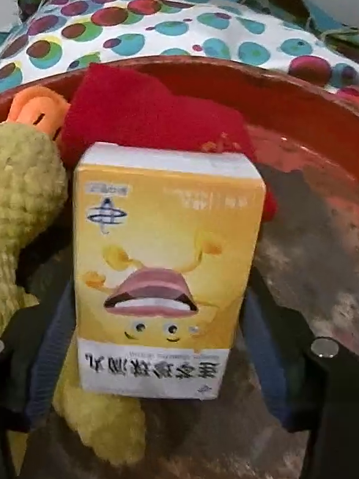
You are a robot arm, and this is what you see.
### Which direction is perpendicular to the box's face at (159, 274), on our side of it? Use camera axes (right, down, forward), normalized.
x=0.00, y=0.39, z=-0.92

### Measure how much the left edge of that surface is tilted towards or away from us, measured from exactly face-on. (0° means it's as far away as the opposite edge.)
Away from us by 3 degrees

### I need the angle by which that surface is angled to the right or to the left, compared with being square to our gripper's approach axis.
To the left by 4 degrees

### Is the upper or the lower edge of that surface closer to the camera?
The upper edge

